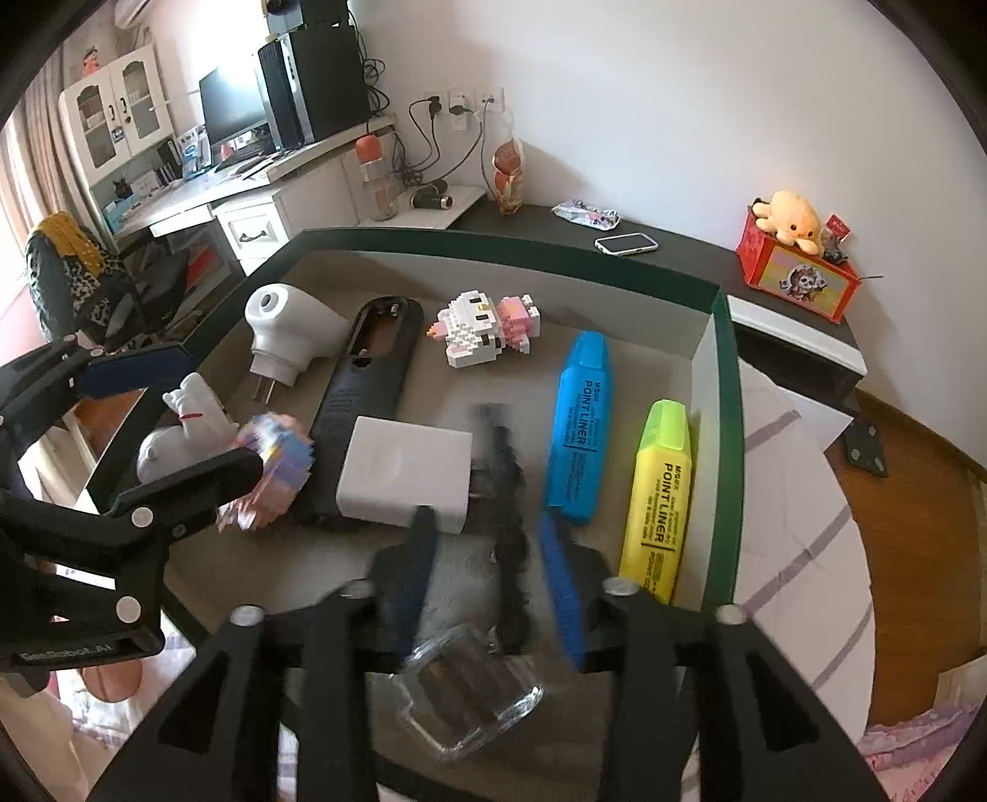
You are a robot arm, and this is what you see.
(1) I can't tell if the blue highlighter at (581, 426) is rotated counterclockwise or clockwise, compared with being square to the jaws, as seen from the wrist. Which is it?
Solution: Clockwise.
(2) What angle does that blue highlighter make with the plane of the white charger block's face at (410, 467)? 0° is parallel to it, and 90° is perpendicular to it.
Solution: 4 deg.
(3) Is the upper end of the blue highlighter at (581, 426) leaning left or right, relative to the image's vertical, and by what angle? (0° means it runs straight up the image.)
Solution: 7 deg right.
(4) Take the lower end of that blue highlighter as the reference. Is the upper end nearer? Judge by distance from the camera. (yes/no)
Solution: No.
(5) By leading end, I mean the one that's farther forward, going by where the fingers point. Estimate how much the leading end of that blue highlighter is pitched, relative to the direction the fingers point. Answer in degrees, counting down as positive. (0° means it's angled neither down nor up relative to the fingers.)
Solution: -46
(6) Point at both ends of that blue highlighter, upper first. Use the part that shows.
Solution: (591, 331) and (567, 520)
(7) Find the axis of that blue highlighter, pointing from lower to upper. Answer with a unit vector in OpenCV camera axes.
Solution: x=0.23, y=-0.81, z=0.53
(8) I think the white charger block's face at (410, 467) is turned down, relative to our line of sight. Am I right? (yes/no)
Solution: No.
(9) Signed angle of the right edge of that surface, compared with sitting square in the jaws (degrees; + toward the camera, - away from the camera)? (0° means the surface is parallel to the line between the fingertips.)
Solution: -9
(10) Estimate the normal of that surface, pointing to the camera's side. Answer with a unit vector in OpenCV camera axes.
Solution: x=0.18, y=-0.56, z=-0.81
